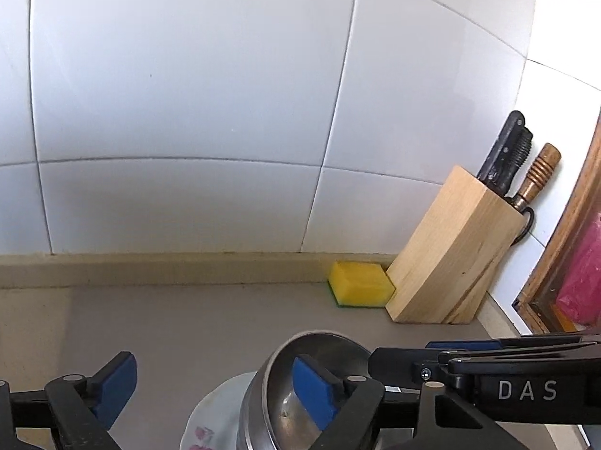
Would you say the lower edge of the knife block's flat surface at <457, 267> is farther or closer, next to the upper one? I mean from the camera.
farther
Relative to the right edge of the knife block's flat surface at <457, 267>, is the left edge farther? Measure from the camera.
no
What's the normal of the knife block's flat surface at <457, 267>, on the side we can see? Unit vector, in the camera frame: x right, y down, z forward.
(0.21, 0.51, -0.83)
